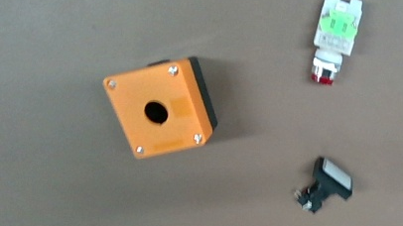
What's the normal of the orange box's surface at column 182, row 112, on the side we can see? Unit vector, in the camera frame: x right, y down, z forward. x=-0.23, y=0.24, z=-0.94
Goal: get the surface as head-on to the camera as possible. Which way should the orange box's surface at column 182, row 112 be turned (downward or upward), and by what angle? turn it 15° up
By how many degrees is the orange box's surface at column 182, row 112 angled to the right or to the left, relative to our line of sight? 16° left
